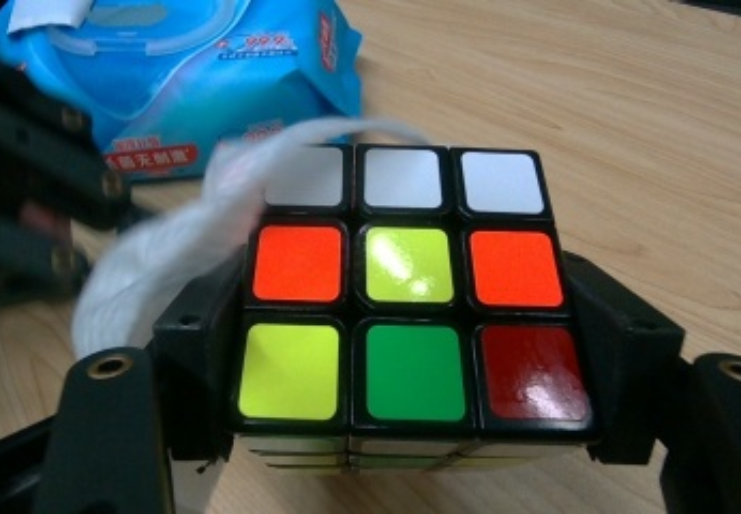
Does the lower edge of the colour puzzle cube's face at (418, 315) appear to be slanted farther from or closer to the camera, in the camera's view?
Closer to the camera.
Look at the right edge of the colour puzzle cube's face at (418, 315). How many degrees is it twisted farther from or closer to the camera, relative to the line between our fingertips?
1 deg closer to the camera.
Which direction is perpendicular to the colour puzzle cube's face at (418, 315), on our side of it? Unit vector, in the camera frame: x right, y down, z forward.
[0.03, -0.50, -0.87]
